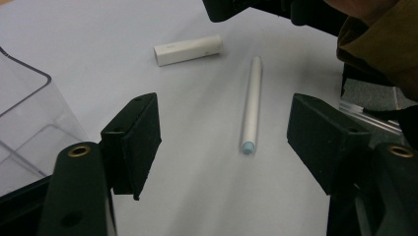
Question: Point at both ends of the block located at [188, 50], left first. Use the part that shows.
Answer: [155, 56] and [222, 44]

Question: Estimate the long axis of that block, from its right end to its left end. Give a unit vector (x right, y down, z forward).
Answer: x=-0.92, y=0.27, z=-0.29

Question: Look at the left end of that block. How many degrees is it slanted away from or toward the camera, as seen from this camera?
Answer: toward by 16 degrees

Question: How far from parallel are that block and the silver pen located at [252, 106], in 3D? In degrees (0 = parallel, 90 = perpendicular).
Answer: 55 degrees

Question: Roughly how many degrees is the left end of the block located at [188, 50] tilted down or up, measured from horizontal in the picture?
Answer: down by 11 degrees

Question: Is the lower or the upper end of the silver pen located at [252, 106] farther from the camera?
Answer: upper

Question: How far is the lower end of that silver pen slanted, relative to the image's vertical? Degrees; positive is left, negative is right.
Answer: 6

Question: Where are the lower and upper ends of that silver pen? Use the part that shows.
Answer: [247, 154] and [257, 56]

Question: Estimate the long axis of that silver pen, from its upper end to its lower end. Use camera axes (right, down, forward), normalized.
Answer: x=-0.20, y=0.77, z=-0.60

